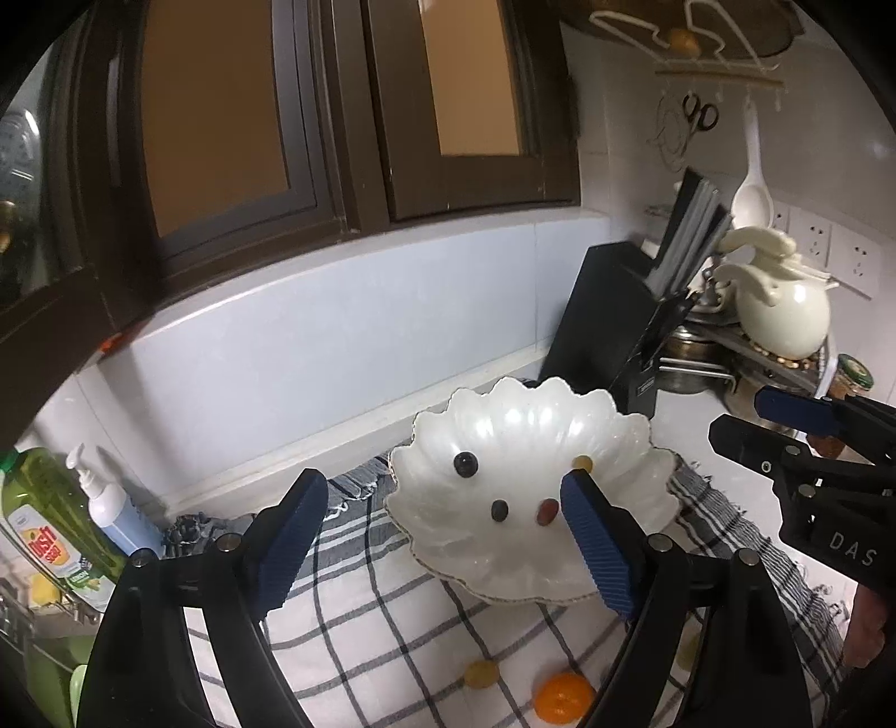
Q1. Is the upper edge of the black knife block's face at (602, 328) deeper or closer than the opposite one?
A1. closer

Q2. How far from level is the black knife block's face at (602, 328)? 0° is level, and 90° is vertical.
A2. 89°

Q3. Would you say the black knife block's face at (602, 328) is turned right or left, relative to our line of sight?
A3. left

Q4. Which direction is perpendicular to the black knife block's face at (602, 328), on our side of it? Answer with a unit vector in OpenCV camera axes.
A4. x=-0.87, y=0.32, z=-0.38

